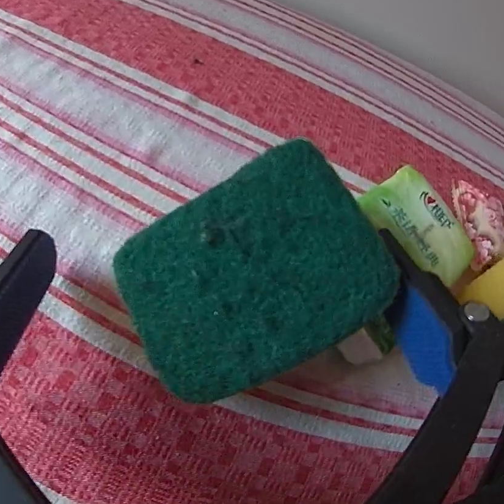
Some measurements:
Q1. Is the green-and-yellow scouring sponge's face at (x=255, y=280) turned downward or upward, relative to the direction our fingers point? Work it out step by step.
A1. Normal (right, down, forward): x=-0.09, y=-0.08, z=-0.99
Fingers: x=-0.12, y=-0.56, z=0.82
Result: up

